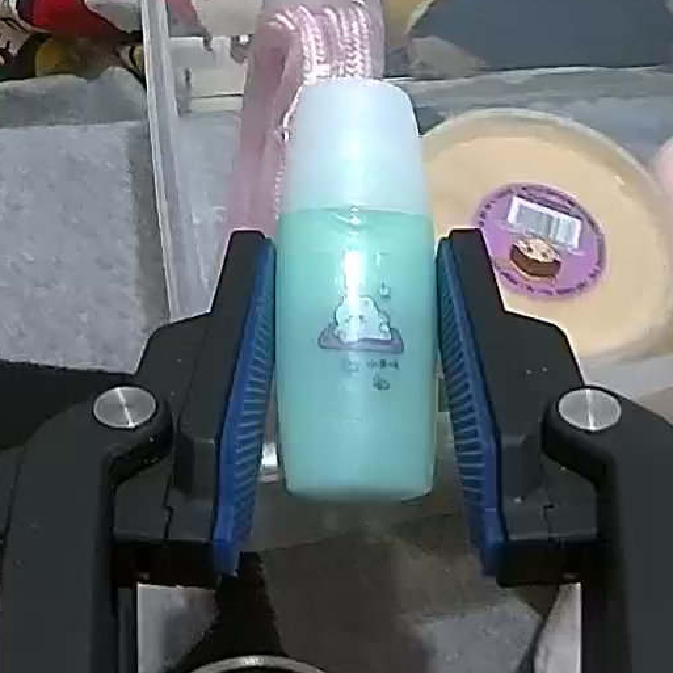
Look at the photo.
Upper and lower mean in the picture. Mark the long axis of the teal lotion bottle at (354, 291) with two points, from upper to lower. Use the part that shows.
(351, 78) and (357, 502)

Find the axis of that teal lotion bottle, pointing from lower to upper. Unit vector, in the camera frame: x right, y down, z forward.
x=0.00, y=-0.95, z=0.31

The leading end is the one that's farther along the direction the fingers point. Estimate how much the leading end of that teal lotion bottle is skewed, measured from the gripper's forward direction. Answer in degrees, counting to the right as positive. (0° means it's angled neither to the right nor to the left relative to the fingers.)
-1

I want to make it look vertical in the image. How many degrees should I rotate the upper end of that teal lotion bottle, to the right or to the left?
turn it to the right by 1°

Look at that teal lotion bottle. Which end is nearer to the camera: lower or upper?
the lower end

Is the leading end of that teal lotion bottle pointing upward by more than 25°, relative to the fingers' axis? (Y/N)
Y

